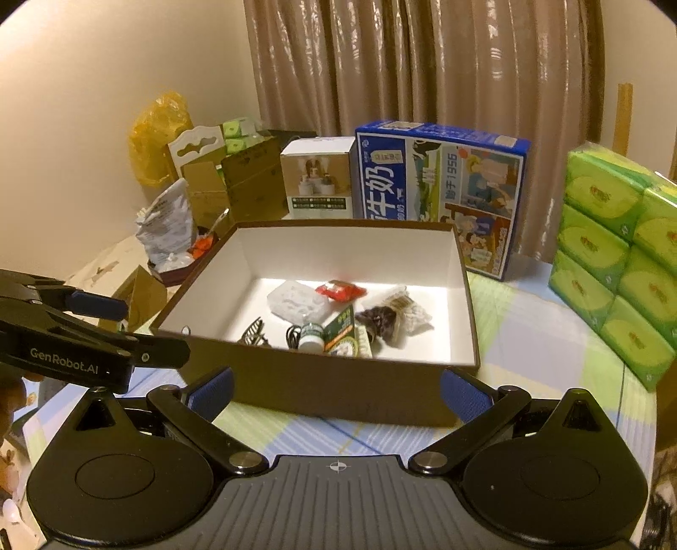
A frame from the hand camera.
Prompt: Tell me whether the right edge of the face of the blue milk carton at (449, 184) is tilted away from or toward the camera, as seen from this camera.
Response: Toward.

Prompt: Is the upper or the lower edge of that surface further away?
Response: Lower.

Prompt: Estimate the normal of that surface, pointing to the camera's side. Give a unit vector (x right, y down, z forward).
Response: (-0.58, 0.54, -0.61)

